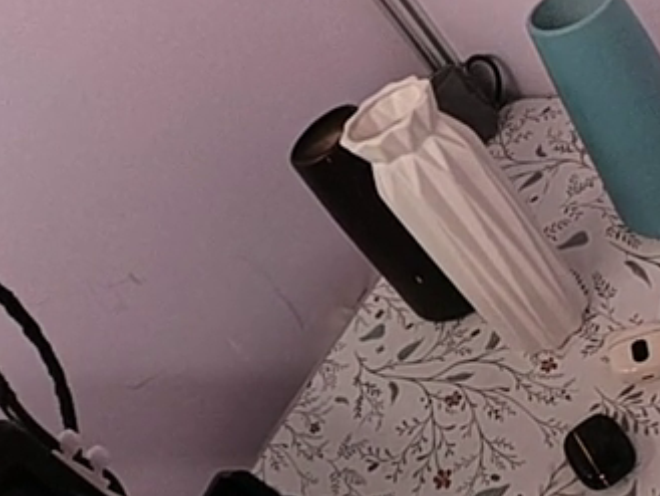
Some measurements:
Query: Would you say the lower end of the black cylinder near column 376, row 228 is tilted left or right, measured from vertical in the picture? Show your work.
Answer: Ends: lower column 453, row 324; upper column 298, row 134
Result: right
